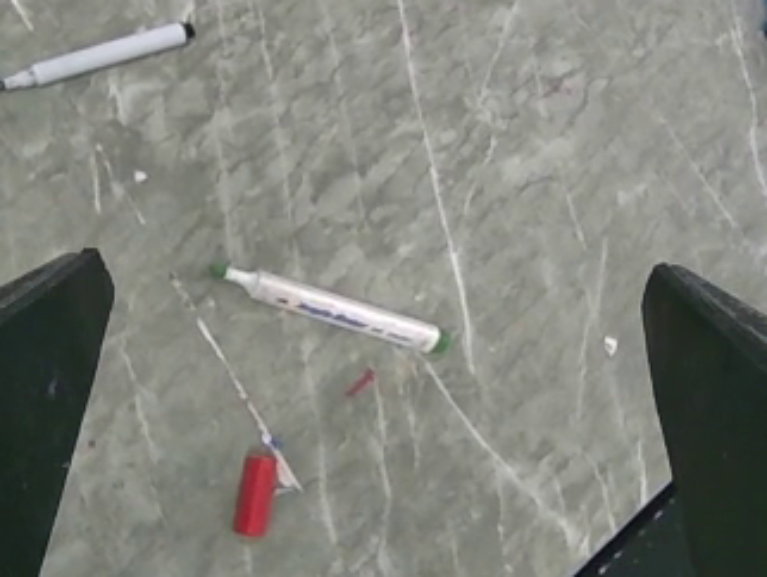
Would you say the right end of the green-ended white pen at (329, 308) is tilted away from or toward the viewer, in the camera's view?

away

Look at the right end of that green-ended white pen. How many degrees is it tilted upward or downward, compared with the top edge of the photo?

17 degrees down

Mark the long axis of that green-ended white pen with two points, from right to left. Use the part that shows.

(445, 344) and (212, 271)

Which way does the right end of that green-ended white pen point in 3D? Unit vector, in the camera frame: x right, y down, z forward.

[0.90, 0.29, 0.31]

